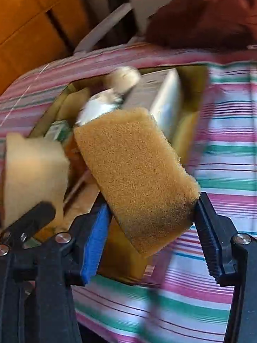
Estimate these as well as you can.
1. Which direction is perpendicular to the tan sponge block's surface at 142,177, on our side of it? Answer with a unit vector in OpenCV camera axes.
[-0.07, 0.13, -0.99]
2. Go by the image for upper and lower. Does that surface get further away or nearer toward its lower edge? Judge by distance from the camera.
further away
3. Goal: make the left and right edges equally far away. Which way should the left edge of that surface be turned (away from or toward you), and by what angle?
turn it toward me by 1 degree
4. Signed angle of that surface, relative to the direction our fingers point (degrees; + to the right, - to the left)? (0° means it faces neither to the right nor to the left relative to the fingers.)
2
